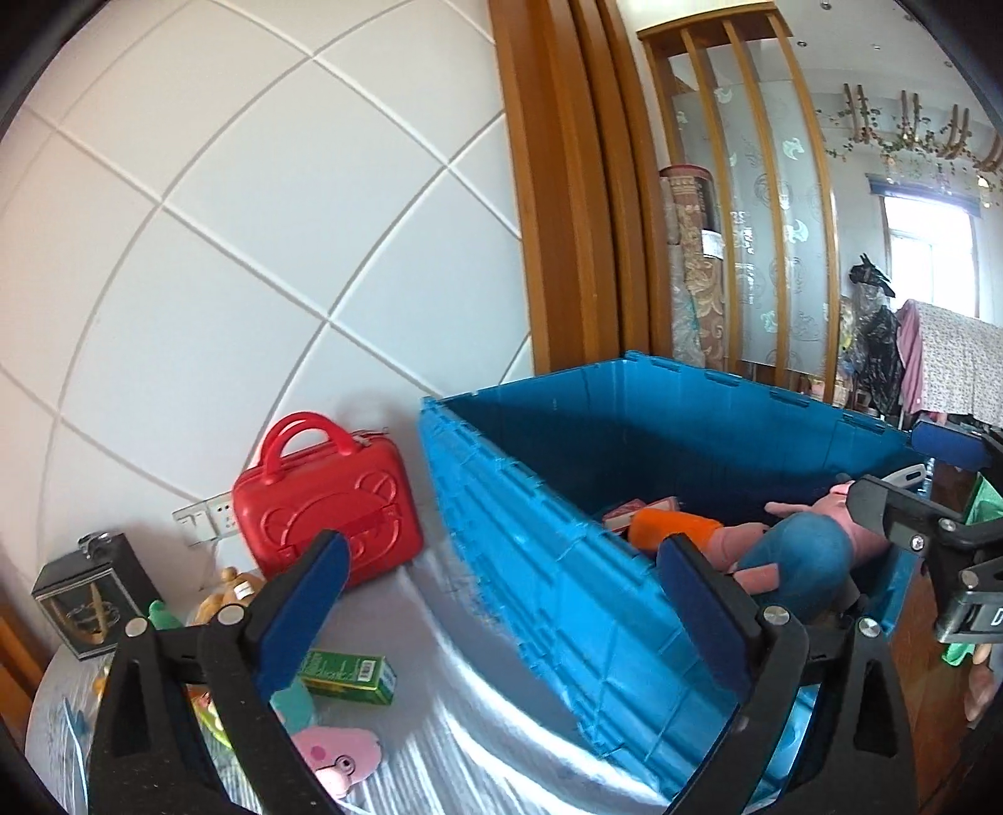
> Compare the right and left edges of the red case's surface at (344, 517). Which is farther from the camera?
Right
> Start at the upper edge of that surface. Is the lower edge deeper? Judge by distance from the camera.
Yep
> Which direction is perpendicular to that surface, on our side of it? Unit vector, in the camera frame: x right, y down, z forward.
x=0.60, y=0.16, z=-0.78
